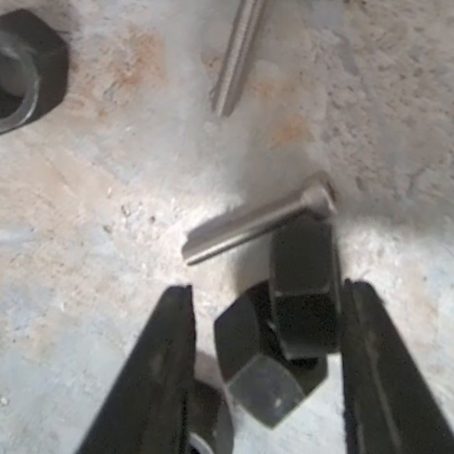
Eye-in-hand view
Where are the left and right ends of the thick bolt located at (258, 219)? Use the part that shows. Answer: (181, 252) and (332, 188)
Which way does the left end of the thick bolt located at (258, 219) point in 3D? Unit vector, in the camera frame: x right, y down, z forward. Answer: [-0.87, 0.31, 0.39]
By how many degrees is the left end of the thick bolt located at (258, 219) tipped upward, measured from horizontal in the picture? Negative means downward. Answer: -23
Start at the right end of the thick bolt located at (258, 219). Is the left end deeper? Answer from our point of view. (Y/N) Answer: Y
